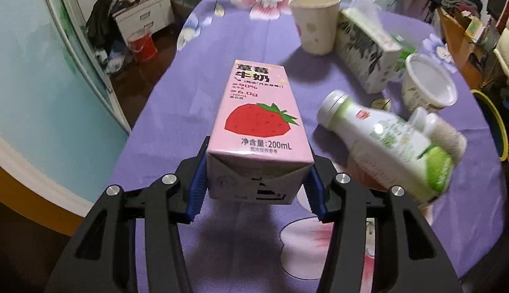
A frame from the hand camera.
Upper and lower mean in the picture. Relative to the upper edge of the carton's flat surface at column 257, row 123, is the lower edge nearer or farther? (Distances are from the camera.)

Nearer.

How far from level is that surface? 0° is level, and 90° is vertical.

18°.

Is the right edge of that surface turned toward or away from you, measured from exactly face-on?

Away.

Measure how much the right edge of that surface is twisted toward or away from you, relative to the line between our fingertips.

6° away.

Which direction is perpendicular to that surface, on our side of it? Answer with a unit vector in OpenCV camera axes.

x=0.12, y=-0.68, z=-0.73

